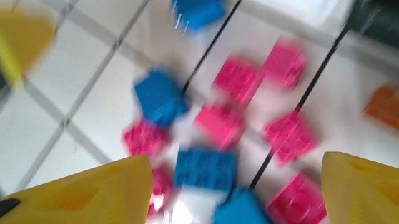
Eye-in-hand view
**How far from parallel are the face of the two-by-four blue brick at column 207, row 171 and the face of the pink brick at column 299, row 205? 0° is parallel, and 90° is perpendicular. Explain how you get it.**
Normal (right, down, forward): [-0.35, -0.17, -0.92]
Other normal: [-0.39, -0.15, -0.91]
Result: 3°

